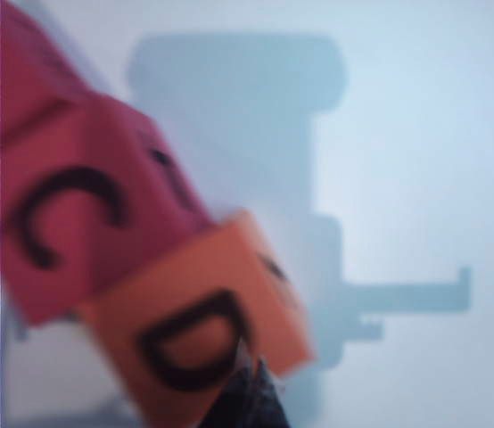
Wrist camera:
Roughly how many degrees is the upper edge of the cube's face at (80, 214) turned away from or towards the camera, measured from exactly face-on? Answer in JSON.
{"direction": "towards", "degrees": 2}
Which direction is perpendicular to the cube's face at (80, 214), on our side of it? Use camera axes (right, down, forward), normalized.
(-0.04, 0.03, -1.00)
